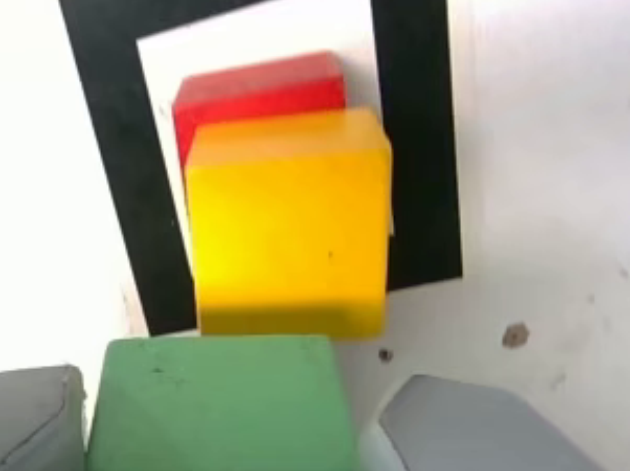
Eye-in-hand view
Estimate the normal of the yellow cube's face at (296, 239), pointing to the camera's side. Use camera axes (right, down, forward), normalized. (0.07, 0.28, -0.96)
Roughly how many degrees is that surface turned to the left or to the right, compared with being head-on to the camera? 3 degrees right.
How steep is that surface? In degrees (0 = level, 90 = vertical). 2 degrees.
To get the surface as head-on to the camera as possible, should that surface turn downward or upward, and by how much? Turn it 16 degrees up.
